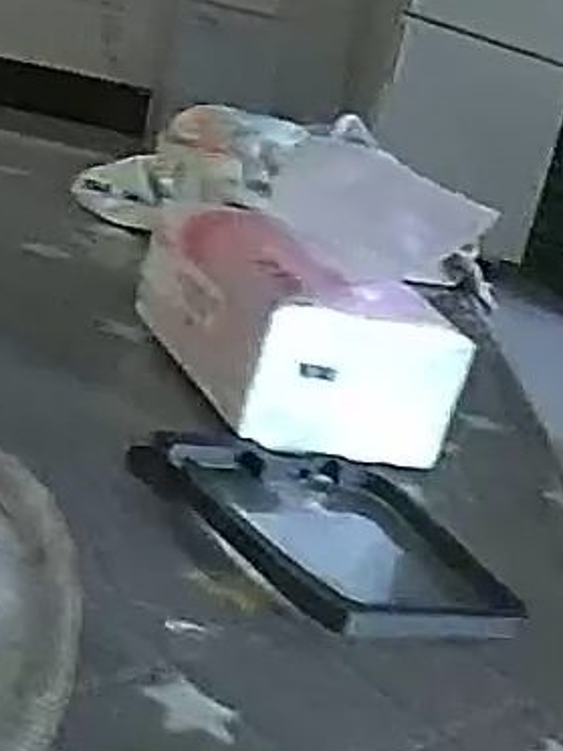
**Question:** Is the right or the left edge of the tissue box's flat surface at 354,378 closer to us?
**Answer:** The left edge.

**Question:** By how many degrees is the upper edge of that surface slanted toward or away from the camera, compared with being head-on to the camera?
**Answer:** 18° toward the camera.

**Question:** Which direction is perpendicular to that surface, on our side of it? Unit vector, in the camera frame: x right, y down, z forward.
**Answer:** x=0.39, y=0.27, z=-0.88

